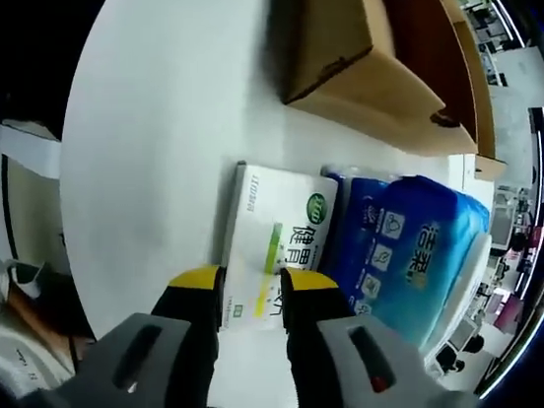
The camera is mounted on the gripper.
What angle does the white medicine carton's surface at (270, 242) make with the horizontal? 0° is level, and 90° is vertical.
3°
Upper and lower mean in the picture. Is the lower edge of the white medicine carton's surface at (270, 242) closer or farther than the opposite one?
farther
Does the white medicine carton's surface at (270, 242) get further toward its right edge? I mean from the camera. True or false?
true
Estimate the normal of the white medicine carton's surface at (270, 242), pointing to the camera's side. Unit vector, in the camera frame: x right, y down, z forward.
x=0.35, y=0.15, z=-0.93
